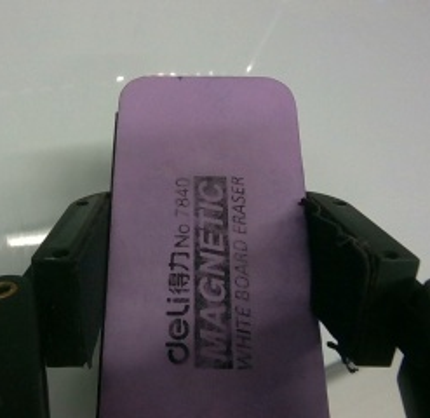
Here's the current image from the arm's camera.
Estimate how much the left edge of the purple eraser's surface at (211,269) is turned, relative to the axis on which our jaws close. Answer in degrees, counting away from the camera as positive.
0
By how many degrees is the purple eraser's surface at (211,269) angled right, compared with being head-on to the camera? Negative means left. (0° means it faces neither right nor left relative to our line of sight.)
6
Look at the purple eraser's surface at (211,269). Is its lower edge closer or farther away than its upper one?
closer
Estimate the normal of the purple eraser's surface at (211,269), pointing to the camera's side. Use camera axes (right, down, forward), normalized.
[0.11, -0.33, -0.94]
